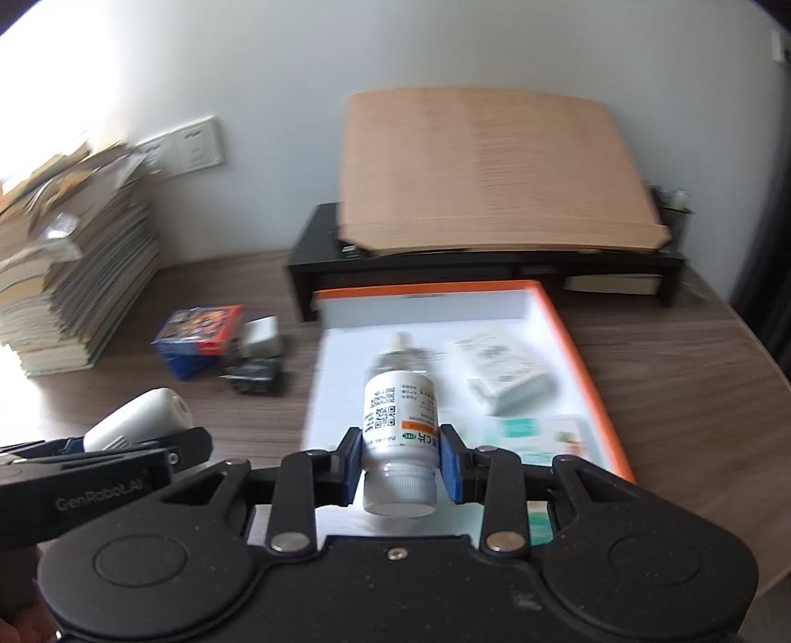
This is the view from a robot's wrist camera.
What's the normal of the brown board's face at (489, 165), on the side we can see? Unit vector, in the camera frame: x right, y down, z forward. (-0.07, -0.29, -0.95)
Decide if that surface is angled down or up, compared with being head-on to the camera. Up
